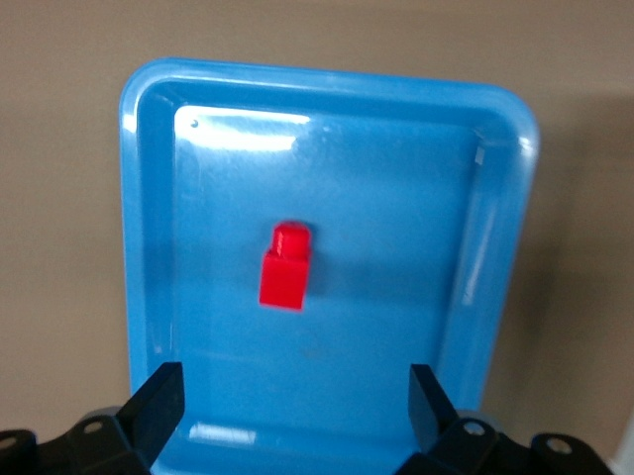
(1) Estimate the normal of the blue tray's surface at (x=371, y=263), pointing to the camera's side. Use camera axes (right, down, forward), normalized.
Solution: (-0.07, 0.25, -0.97)
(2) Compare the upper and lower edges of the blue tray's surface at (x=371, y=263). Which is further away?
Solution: Lower.
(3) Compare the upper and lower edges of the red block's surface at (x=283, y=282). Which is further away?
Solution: Lower.
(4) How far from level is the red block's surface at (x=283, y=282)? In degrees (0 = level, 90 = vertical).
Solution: 1 degree.
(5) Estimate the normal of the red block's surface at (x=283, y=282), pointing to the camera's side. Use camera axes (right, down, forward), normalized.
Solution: (-0.04, 0.24, -0.97)
